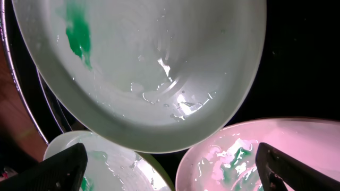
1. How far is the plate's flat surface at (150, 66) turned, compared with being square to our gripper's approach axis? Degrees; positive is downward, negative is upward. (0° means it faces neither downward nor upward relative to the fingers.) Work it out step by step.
Normal (right, down, forward): x=-0.37, y=0.42, z=-0.83
Fingers: x=0.00, y=-0.42, z=0.91
Result: 2
